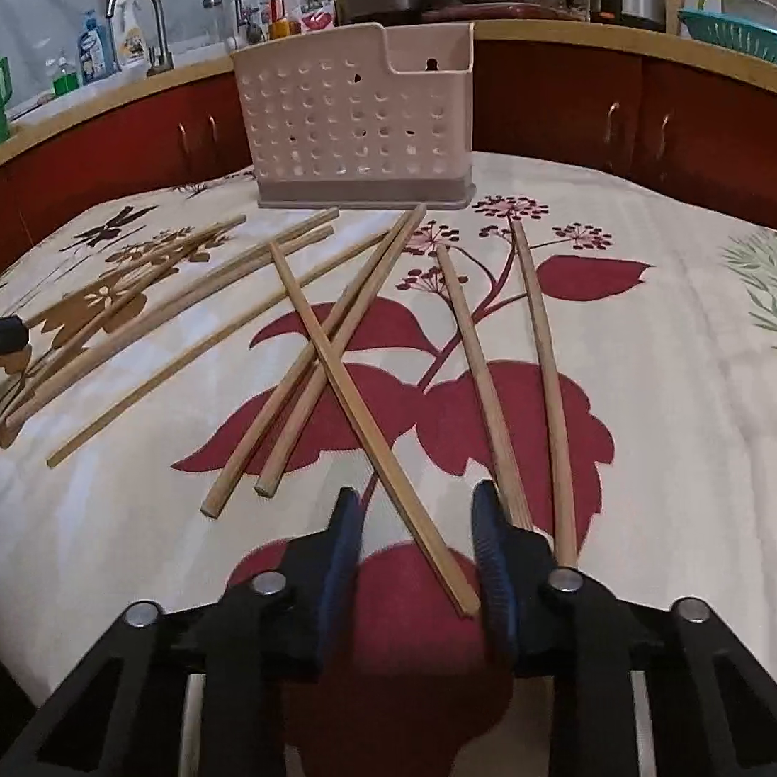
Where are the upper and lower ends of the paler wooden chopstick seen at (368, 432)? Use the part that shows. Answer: (270, 243) and (474, 616)
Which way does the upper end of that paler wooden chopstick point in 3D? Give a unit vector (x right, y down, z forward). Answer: (-0.40, -0.63, 0.67)
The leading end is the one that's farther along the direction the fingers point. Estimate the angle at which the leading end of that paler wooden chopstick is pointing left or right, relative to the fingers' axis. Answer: Left by 30 degrees
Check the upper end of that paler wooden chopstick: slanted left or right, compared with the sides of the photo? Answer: Left
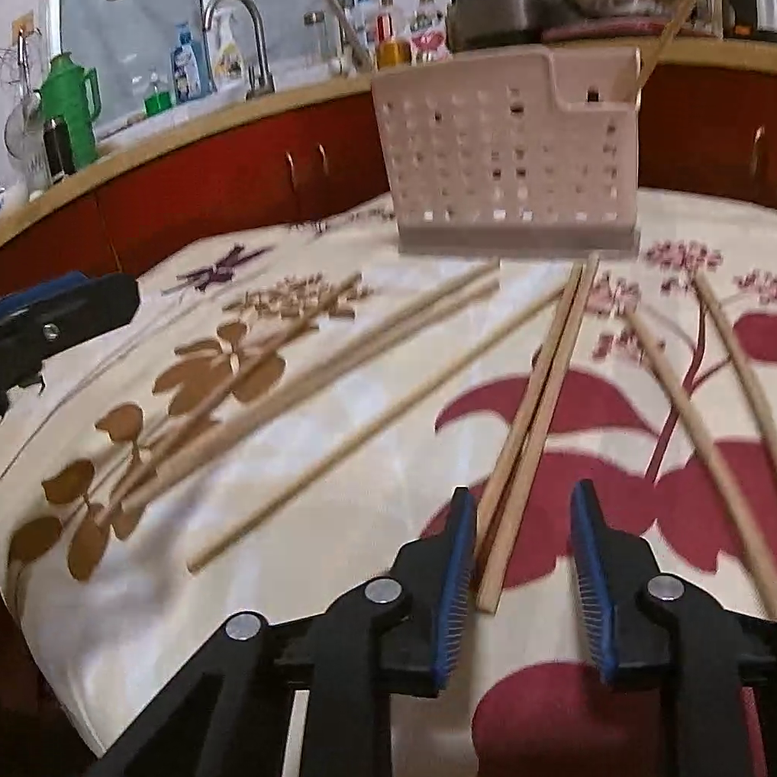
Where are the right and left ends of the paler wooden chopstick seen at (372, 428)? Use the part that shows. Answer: (563, 289) and (191, 572)
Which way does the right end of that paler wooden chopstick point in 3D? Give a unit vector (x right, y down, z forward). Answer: (0.75, -0.53, 0.40)
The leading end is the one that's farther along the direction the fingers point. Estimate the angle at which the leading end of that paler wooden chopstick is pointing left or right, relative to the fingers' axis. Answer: Right by 41 degrees
